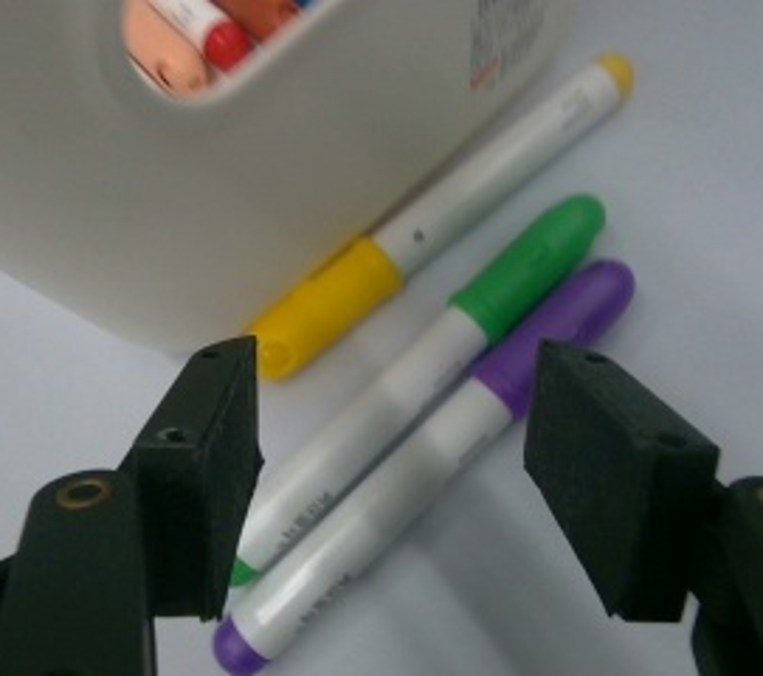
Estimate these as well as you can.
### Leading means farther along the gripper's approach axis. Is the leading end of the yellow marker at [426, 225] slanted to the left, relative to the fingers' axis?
No.

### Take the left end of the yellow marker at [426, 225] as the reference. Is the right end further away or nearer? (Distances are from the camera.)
Further away.

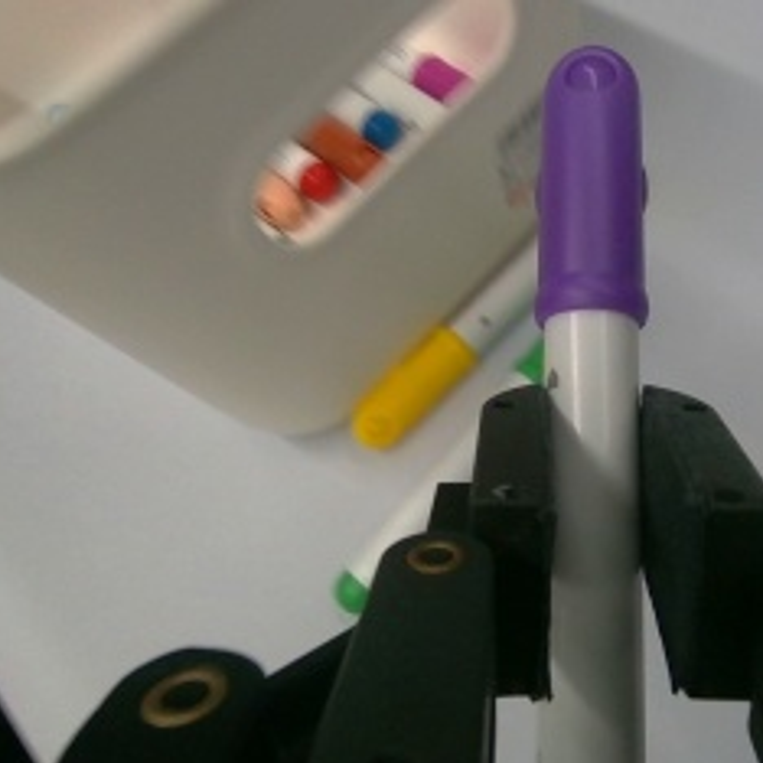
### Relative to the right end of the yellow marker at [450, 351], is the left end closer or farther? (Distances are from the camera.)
Closer.

